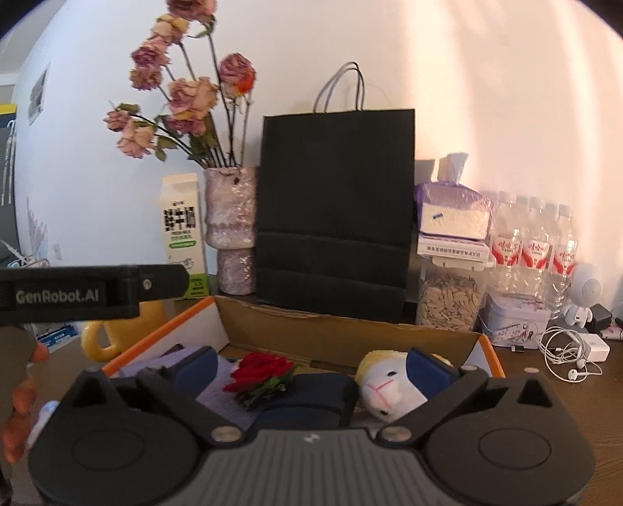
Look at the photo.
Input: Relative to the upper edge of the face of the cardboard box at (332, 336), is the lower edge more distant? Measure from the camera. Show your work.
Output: Normal (right, down, forward): (-0.30, 0.26, -0.92)
Result: yes
